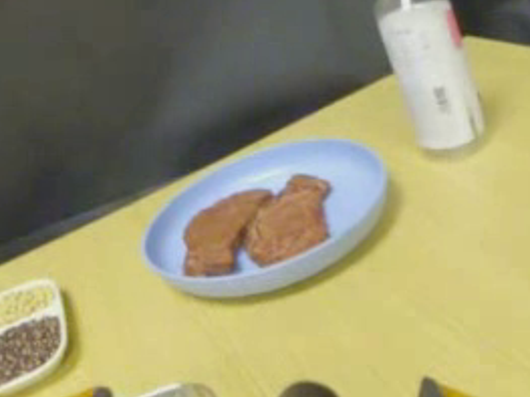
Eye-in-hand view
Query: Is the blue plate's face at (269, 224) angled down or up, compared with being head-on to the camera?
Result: Up
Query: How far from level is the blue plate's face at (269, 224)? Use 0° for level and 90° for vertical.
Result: 2°
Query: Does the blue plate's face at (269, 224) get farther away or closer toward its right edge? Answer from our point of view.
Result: Closer
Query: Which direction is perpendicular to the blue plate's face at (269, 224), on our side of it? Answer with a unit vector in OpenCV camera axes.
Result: (-0.37, -0.81, -0.45)
